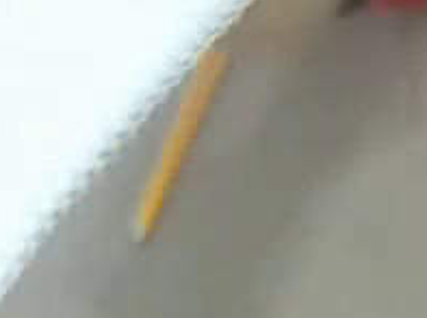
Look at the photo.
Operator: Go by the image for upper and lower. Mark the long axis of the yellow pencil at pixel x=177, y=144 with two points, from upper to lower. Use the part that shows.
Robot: x=220, y=48 and x=137, y=241
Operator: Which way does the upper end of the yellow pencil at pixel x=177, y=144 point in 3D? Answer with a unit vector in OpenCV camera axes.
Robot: x=0.35, y=-0.88, z=0.32
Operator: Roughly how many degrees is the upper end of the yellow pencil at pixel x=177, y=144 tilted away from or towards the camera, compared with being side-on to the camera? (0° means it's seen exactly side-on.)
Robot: 19° away from the camera
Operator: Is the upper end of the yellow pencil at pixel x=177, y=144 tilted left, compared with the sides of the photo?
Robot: no
